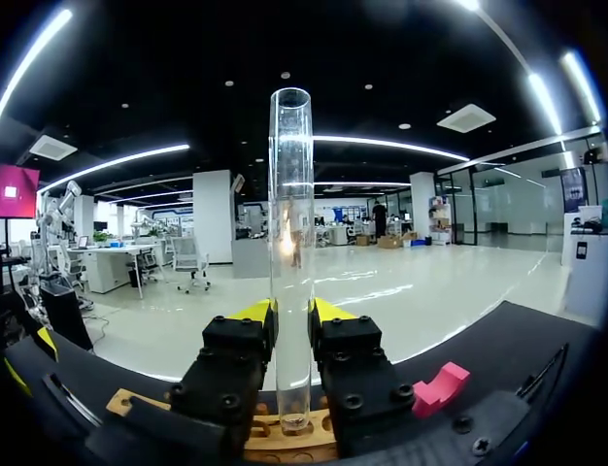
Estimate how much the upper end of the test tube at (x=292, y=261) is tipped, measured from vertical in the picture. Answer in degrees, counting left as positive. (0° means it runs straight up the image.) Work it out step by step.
Ends: upper (x=294, y=88); lower (x=293, y=430)
Result: 0

